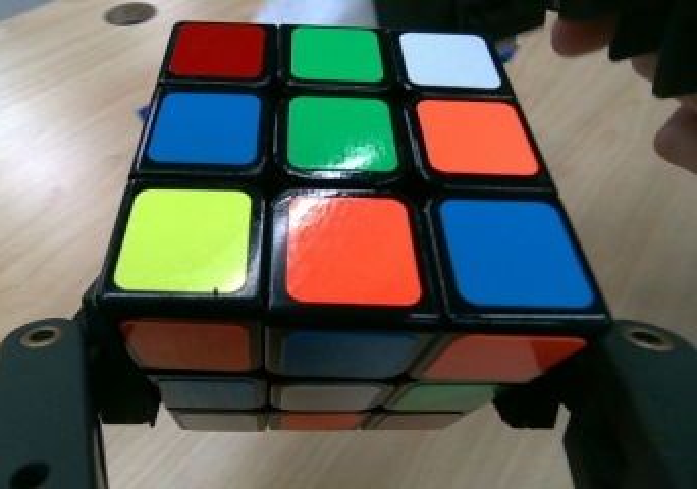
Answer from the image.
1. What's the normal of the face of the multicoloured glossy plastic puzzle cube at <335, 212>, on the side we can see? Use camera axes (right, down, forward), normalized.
(0.18, -0.49, -0.85)
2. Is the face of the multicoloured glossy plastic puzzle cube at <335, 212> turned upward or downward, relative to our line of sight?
upward
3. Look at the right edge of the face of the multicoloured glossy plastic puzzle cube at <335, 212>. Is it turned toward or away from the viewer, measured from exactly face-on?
away from the viewer
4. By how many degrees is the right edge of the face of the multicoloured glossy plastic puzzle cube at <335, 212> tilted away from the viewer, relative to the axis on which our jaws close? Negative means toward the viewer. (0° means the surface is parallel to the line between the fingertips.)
1
